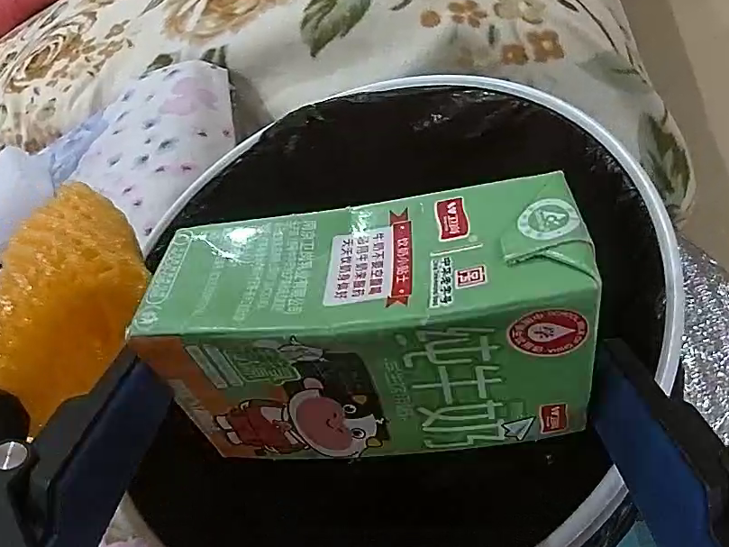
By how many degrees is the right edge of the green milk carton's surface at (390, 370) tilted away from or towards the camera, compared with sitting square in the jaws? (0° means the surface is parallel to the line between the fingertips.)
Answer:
4° towards the camera
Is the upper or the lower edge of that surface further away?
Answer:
the lower edge
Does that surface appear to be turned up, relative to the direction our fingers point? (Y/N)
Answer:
N
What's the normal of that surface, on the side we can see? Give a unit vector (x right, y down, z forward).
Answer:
x=-0.08, y=0.68, z=-0.73
